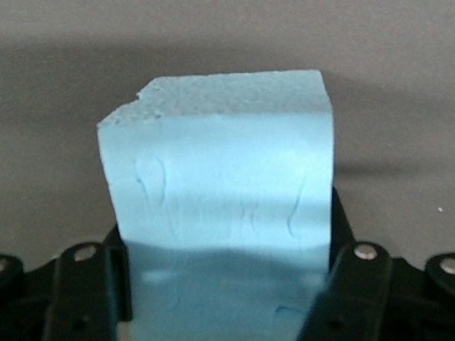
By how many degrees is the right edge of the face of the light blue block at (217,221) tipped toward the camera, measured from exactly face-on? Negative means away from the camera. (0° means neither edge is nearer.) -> 6
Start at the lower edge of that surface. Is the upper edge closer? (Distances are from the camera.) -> Yes.
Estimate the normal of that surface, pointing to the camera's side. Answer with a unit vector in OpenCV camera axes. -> x=-0.08, y=0.40, z=-0.91
